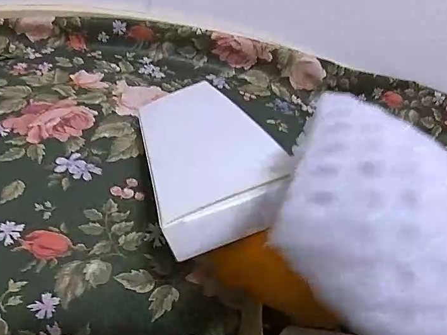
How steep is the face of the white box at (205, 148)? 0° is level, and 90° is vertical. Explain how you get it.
Normal (right, down, forward): x=-0.32, y=-0.83, z=-0.46
Up: x=0.27, y=-0.77, z=-0.57
Result: 35°

